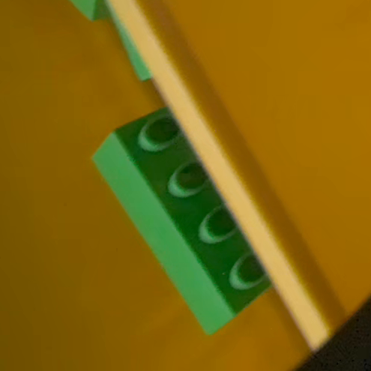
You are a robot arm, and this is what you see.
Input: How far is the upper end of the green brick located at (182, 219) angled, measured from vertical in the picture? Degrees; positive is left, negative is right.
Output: 32
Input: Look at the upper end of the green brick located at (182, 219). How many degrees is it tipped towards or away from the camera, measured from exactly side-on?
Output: away from the camera by 5°
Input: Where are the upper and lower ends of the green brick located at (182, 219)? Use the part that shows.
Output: (124, 125) and (240, 311)
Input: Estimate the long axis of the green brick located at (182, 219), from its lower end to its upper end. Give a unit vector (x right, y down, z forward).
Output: x=-0.52, y=-0.85, z=0.11
